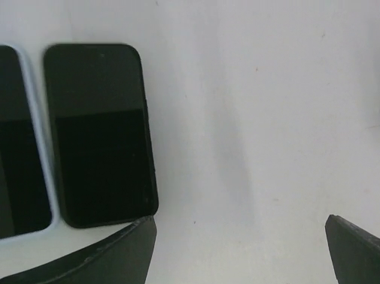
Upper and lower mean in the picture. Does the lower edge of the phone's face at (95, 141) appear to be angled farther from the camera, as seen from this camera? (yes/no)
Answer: No
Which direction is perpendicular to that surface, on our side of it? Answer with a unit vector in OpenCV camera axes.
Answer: x=0.14, y=-0.15, z=-0.98
